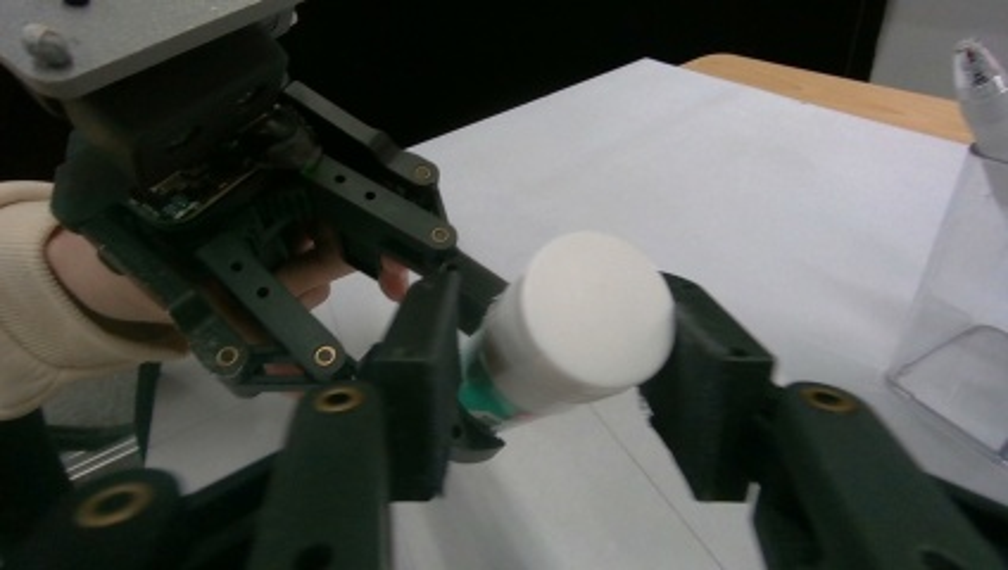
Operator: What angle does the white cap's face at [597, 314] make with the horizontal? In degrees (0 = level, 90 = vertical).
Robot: 33 deg
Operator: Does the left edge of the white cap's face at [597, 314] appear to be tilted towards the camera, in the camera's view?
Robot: yep
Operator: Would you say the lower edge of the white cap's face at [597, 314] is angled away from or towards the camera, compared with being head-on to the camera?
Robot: towards the camera
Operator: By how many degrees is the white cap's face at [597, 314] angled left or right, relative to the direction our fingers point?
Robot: 13 deg right
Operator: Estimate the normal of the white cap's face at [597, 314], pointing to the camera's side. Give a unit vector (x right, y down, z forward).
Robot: (0.17, -0.43, -0.89)
